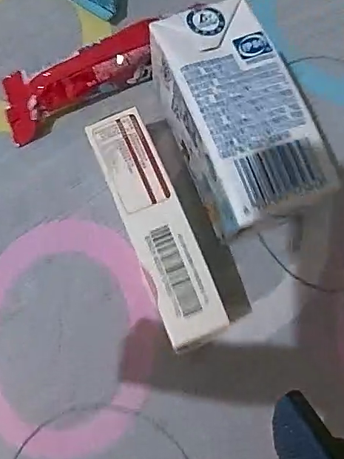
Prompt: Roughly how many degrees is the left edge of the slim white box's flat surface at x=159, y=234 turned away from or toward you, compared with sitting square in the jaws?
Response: 10 degrees away

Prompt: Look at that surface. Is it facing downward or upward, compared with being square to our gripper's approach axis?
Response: up

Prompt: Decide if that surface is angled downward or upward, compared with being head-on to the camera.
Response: up

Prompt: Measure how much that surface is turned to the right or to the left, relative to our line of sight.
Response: 4 degrees left

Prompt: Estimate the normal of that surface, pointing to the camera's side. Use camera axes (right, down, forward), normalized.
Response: [-0.04, -0.17, -0.99]

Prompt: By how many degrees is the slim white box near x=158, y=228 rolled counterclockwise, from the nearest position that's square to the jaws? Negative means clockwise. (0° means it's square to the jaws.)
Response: 23

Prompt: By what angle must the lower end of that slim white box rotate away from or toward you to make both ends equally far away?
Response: turn it 11 degrees away from me

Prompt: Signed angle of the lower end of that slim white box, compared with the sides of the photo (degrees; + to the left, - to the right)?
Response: -23

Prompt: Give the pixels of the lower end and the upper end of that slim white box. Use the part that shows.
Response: x=203, y=341 and x=109, y=116

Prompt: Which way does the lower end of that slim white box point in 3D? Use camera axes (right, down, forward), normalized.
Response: [0.38, 0.91, -0.17]

